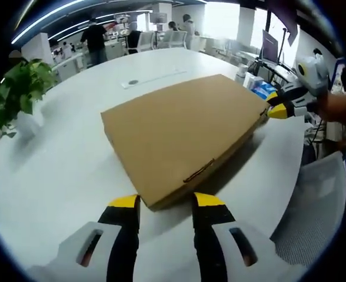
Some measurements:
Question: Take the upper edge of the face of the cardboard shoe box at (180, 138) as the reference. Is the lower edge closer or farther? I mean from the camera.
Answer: closer

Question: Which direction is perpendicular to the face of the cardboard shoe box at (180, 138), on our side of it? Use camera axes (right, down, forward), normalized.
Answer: [0.04, -0.61, -0.79]

